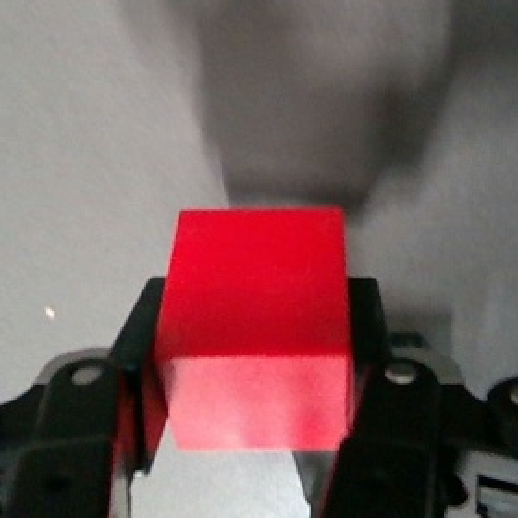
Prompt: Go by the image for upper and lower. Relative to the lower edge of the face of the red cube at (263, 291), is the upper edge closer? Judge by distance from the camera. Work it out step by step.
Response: Normal (right, down, forward): x=-0.05, y=-0.57, z=-0.82
Result: no

